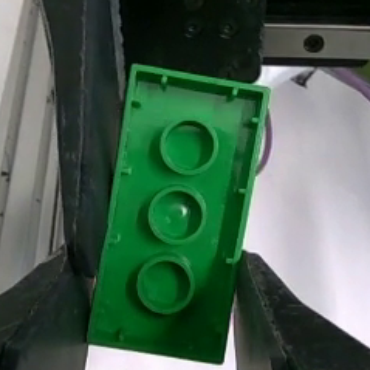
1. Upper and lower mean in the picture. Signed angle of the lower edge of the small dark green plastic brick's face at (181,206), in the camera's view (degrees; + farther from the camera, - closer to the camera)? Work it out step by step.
Normal (right, down, forward): (0.04, -0.06, -1.00)
Result: -1
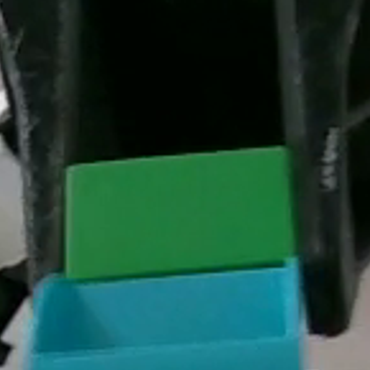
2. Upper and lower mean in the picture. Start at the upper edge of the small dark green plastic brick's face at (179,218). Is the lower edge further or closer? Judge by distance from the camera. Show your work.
Normal (right, down, forward): (-0.14, -0.63, -0.76)
Result: closer
